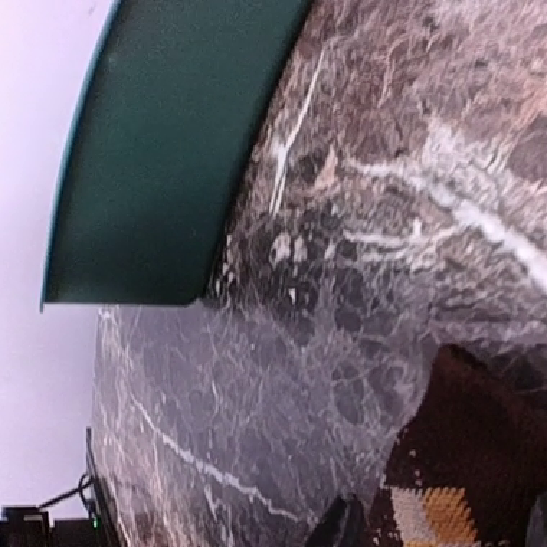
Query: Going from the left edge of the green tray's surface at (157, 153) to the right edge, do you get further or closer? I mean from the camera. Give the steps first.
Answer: Normal (right, down, forward): x=0.47, y=0.39, z=-0.79
Result: further
